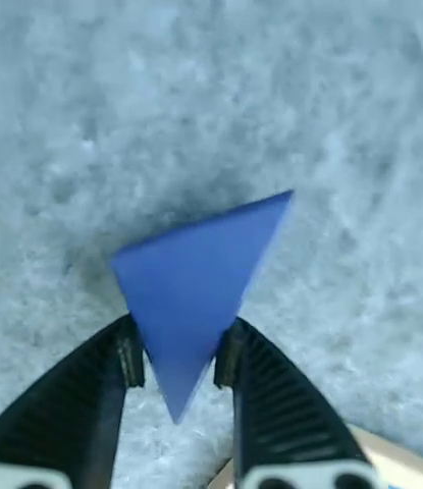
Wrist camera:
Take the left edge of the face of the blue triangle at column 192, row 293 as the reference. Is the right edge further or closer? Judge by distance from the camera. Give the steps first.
Normal (right, down, forward): (-0.11, 0.30, -0.95)
Result: closer
